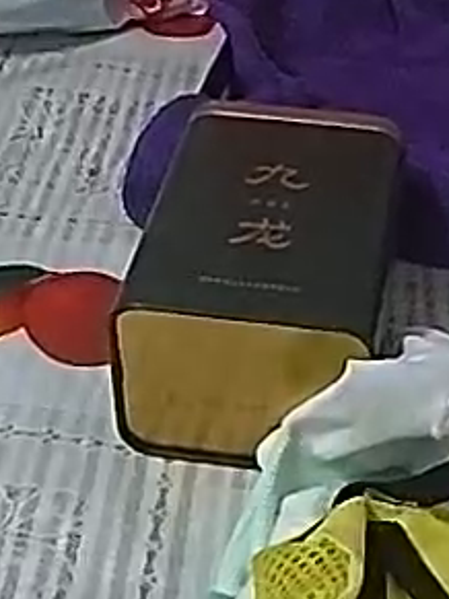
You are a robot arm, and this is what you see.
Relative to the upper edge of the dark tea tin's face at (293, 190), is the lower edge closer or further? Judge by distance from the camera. Closer
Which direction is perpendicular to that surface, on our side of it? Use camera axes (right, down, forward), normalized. x=-0.01, y=-0.77, z=-0.64
